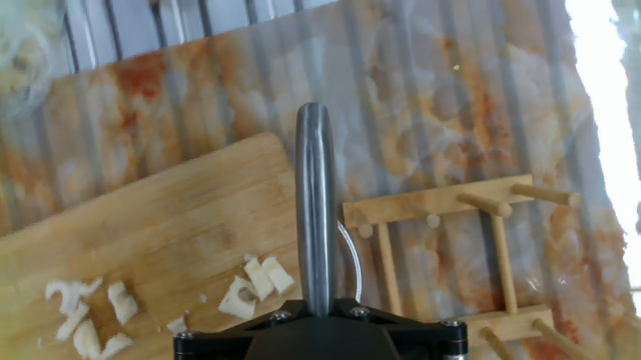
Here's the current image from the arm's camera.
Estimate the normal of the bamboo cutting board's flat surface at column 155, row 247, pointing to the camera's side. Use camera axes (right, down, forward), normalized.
x=-0.03, y=0.02, z=-1.00
